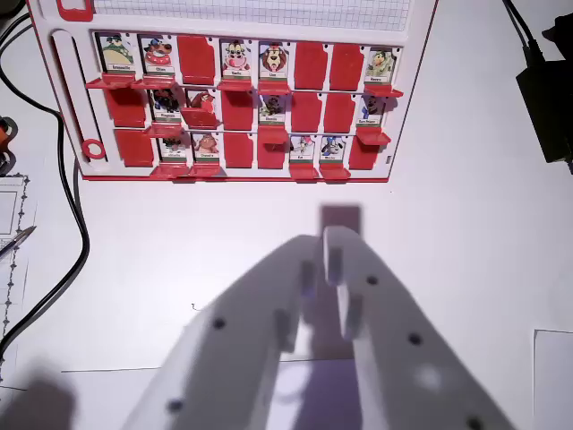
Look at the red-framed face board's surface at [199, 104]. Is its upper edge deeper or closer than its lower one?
closer
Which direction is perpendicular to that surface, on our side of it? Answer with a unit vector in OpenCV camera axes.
[0.11, 0.61, -0.78]
